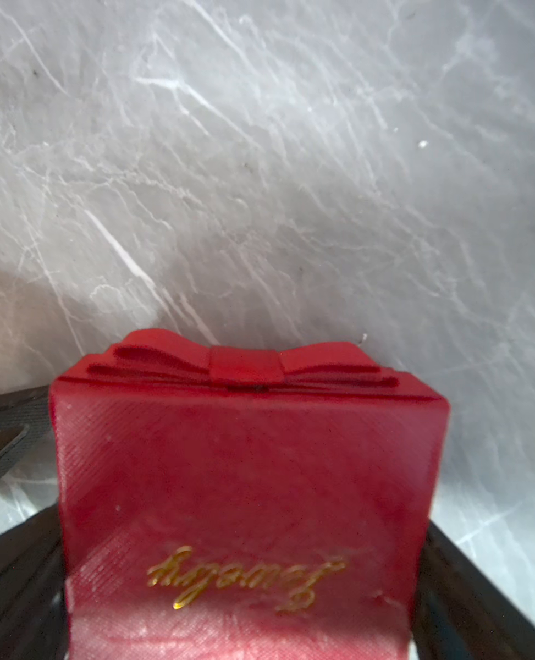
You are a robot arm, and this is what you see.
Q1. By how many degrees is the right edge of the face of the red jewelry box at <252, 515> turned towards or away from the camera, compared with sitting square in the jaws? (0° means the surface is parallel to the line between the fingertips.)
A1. 1 deg away

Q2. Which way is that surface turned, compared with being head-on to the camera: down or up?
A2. down

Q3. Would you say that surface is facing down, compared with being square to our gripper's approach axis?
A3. no

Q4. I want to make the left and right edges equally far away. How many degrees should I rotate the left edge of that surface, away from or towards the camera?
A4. turn it 3 deg away from the camera

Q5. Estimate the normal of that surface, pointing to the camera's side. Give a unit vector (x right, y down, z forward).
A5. x=0.08, y=0.17, z=-0.98

